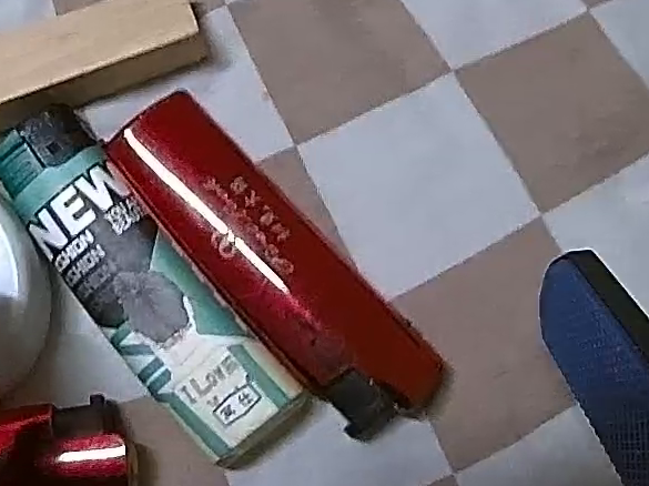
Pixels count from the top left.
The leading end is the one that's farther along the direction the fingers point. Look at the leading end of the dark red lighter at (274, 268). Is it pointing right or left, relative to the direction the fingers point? Left.
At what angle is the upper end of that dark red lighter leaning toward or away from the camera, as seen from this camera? Away from the camera by 11 deg.
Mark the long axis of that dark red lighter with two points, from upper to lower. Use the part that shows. (138, 114) and (414, 415)
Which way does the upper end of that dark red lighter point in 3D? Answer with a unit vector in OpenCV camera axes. (-0.68, -0.72, 0.16)
